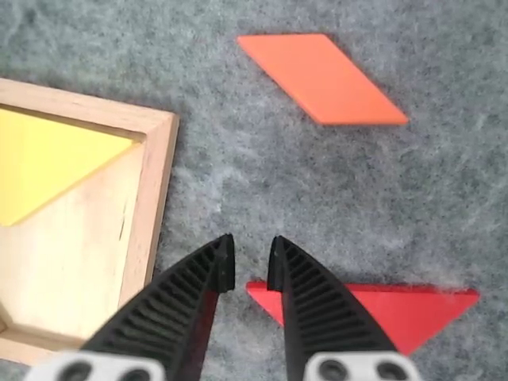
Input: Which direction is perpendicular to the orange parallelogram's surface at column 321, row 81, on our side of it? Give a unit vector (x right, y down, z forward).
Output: [-0.07, 0.10, -0.99]
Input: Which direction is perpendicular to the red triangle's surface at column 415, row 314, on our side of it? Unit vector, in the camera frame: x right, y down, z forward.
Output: [-0.08, 0.11, -0.99]
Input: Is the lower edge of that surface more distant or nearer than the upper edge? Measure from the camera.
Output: more distant
